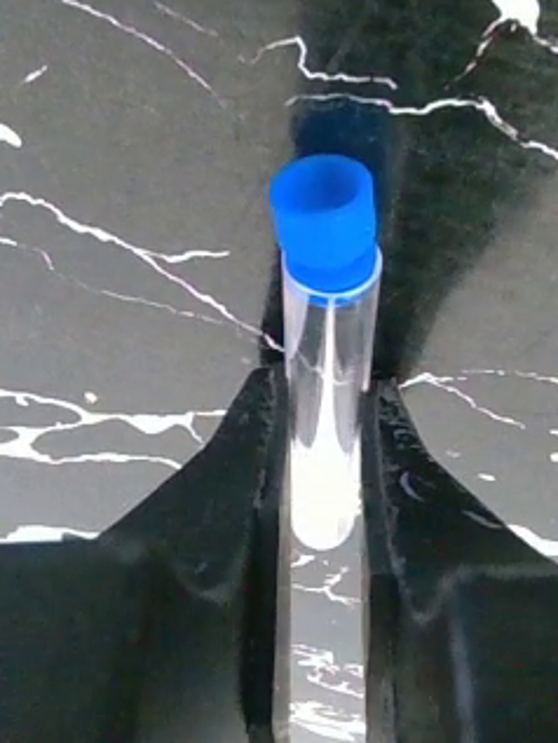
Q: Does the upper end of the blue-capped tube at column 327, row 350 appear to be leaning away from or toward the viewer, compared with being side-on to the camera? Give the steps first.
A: Ends: upper column 334, row 155; lower column 321, row 549
Axis, lower to upper (right, down, forward): x=-0.02, y=-0.57, z=-0.82
Result: Toward the viewer.
